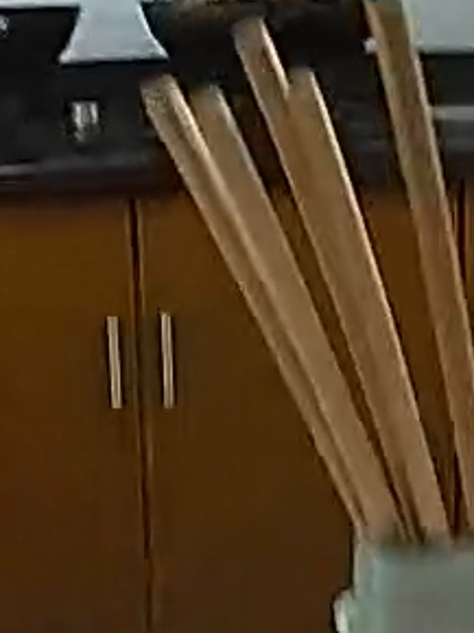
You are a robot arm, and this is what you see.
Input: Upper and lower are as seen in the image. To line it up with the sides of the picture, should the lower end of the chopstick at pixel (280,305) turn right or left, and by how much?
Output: turn it left by 24°
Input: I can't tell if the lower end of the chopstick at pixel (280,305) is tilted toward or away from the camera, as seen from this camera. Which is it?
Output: away
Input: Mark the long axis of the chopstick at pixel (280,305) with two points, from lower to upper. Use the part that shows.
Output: (383,543) and (170,71)
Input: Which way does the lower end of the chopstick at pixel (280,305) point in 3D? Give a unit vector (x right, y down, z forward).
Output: x=0.39, y=0.84, z=0.39
